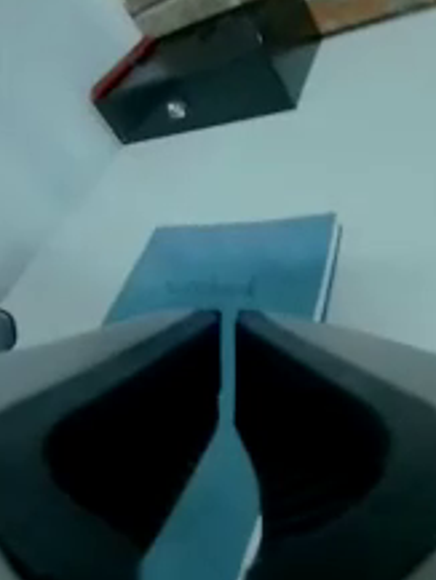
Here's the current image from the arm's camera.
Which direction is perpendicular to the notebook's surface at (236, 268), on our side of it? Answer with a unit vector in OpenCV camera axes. (-0.50, -0.54, -0.68)
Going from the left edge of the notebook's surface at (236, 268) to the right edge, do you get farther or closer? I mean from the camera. Closer.
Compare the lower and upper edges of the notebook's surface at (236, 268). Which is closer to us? Lower.
